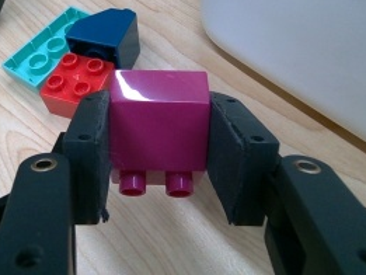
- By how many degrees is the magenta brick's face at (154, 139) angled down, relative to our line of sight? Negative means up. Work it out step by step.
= Normal (right, down, forward): [0.12, 0.36, -0.93]
Result: 21
